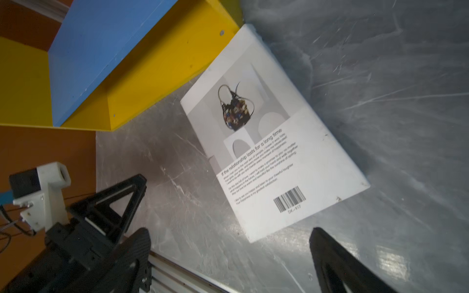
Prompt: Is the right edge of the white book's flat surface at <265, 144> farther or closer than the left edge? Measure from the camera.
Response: closer

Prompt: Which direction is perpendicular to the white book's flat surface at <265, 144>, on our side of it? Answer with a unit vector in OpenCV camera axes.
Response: x=-0.49, y=0.01, z=-0.87

